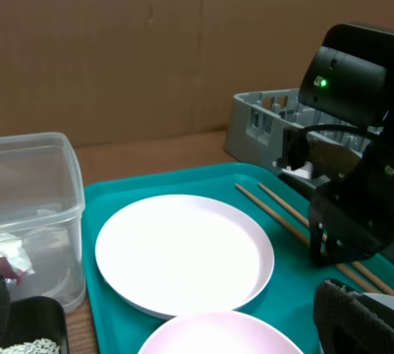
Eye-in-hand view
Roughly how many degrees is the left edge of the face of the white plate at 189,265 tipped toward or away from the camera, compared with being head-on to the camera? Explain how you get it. Normal (right, down, forward): (0.08, -0.87, -0.49)
Result: 6° toward
